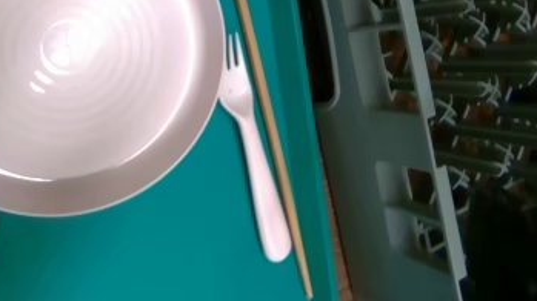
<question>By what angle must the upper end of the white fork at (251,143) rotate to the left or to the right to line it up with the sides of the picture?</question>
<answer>Turn it to the right by 15 deg.</answer>
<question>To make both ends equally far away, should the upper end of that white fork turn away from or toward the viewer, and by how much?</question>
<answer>Turn it away from the viewer by 17 deg.</answer>
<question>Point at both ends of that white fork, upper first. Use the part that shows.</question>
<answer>(223,37) and (281,261)</answer>
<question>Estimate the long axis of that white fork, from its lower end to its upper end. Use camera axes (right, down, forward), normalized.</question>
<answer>(-0.24, -0.93, -0.30)</answer>
